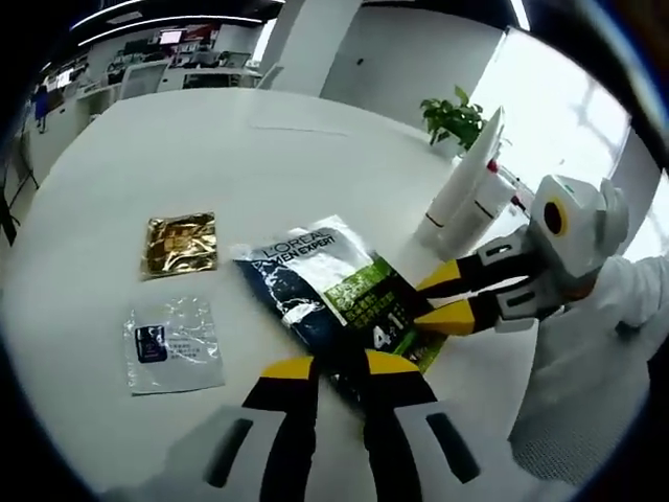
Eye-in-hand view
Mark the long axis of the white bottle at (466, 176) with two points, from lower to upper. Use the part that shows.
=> (419, 240) and (506, 111)
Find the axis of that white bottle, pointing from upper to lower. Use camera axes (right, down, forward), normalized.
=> x=-0.32, y=0.65, z=0.69
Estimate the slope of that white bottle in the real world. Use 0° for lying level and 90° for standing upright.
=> 89 deg
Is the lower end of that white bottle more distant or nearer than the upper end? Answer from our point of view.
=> More distant
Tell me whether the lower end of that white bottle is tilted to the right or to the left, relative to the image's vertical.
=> Left
